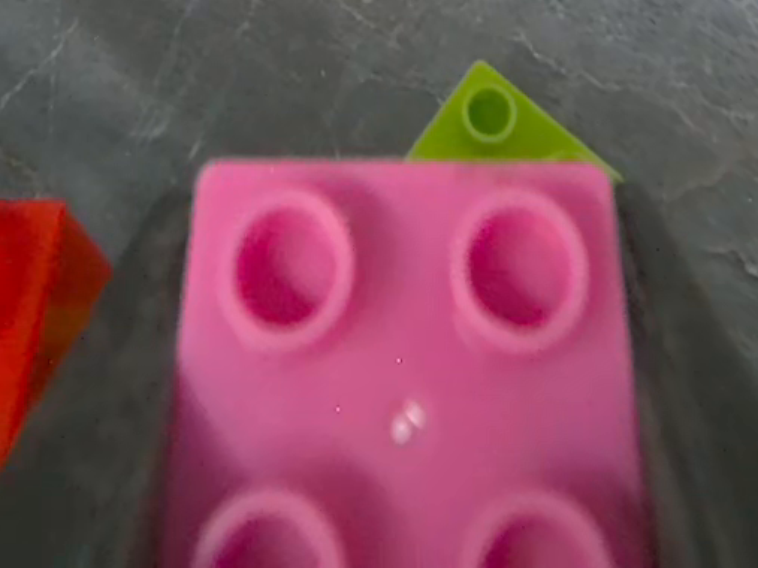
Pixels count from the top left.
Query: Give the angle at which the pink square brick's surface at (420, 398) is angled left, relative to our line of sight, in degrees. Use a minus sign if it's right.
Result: 1
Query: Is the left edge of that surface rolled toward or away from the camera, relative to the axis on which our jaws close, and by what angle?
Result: 2° away
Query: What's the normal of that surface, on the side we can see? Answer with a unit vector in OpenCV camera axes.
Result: (-0.05, -0.01, -1.00)
